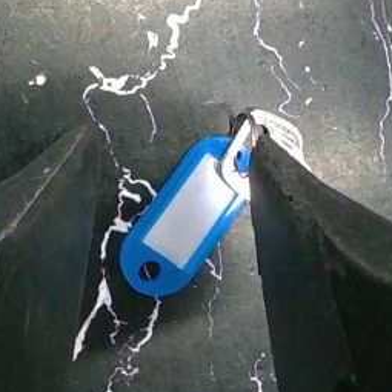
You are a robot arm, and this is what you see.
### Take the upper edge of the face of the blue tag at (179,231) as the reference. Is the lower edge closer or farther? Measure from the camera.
Farther

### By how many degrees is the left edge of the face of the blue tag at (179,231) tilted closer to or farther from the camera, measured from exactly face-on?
Closer to the camera by 10 degrees

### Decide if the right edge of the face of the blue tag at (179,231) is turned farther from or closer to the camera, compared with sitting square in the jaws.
Farther from the camera

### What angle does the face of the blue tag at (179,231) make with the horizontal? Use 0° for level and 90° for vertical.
1 degree

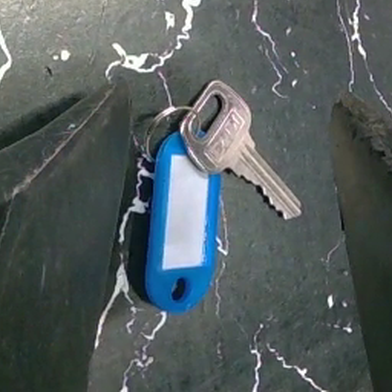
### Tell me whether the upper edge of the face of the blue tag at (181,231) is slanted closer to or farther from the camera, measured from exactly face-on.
Closer to the camera

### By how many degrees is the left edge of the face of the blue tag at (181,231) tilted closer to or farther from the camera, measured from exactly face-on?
Closer to the camera by 33 degrees

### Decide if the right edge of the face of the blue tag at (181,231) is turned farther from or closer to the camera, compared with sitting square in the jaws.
Farther from the camera

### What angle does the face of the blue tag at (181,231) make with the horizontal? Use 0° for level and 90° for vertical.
3 degrees

